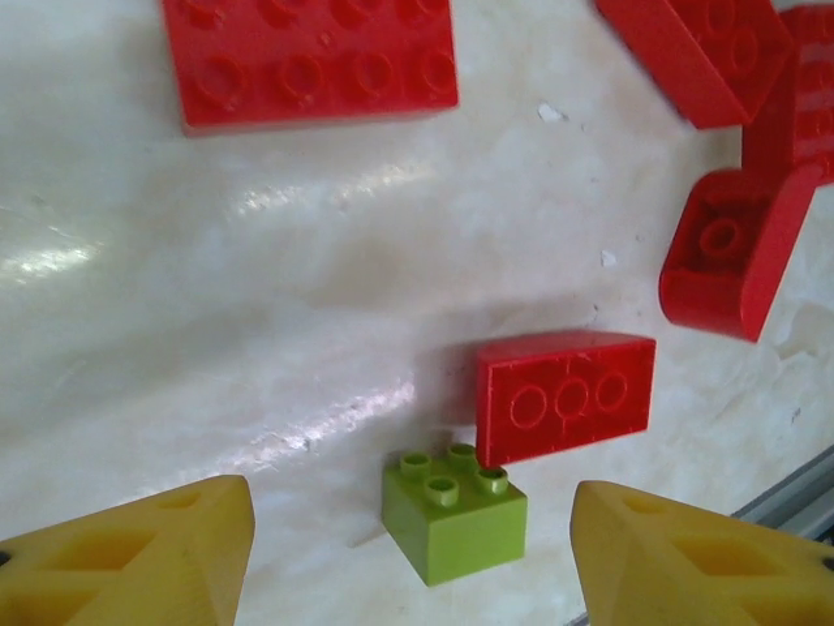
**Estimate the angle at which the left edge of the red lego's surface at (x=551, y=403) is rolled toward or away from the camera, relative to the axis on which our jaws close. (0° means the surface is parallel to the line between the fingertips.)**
24 deg toward

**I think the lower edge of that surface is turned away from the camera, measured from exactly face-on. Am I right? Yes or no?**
Yes

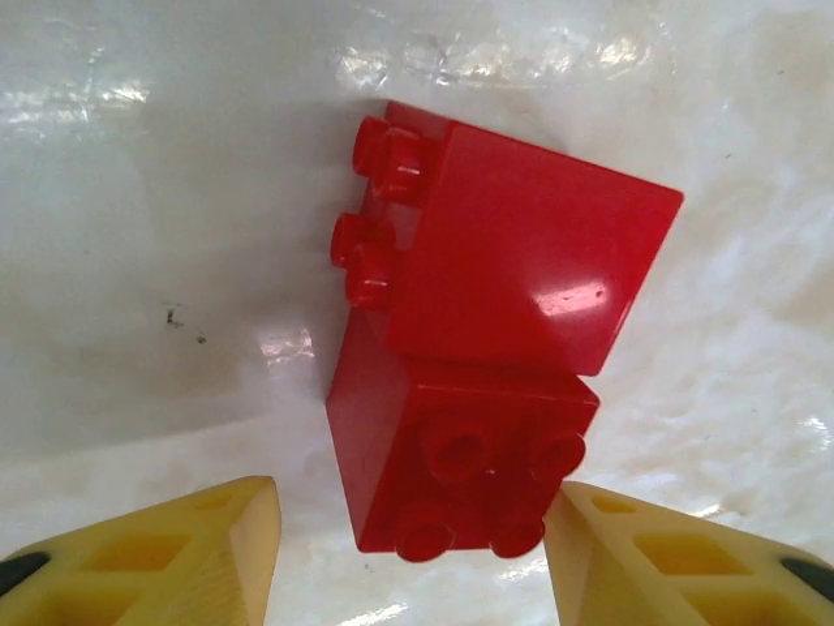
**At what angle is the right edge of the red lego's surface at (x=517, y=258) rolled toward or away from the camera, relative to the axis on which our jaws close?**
15 deg away

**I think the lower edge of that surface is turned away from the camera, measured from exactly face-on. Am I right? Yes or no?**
Yes

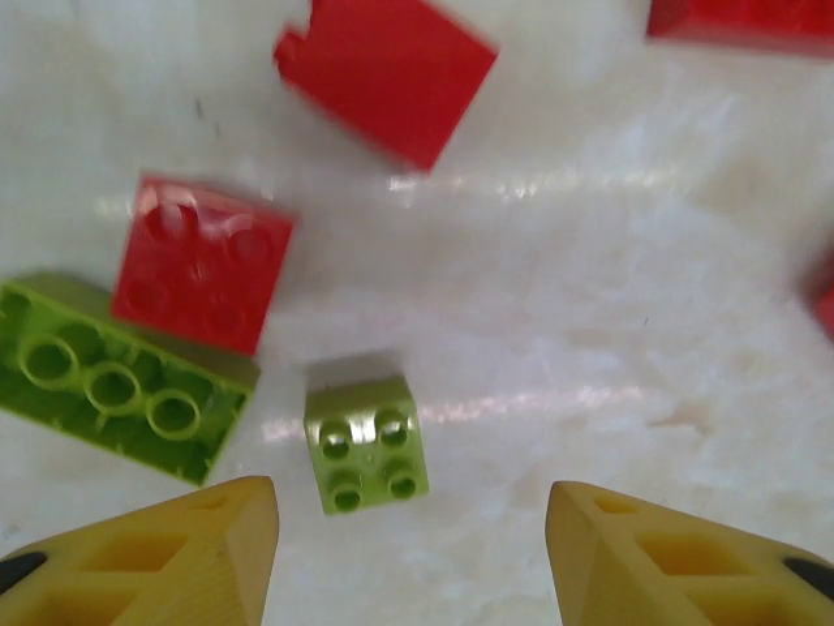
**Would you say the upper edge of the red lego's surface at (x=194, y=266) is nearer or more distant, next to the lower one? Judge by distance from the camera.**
Nearer

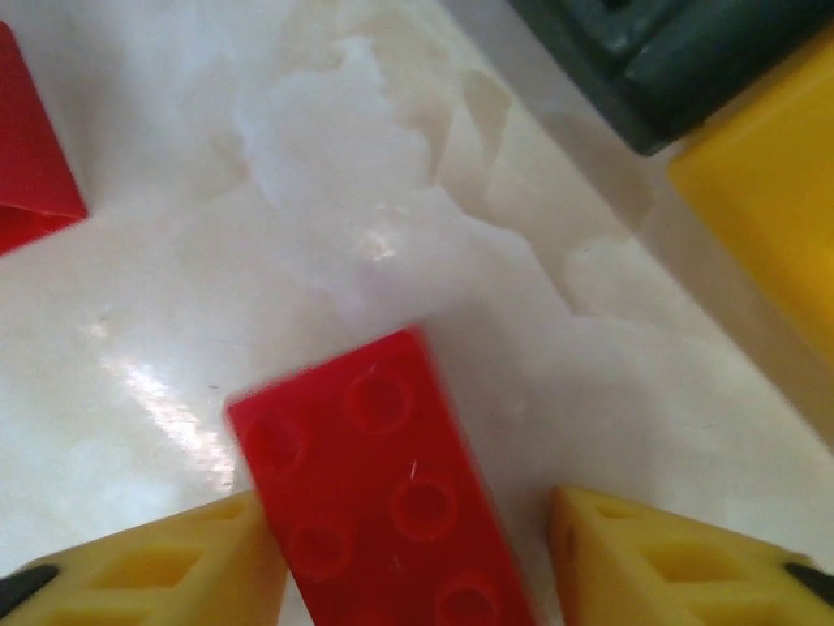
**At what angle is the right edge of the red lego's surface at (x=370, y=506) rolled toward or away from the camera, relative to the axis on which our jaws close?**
2 deg toward

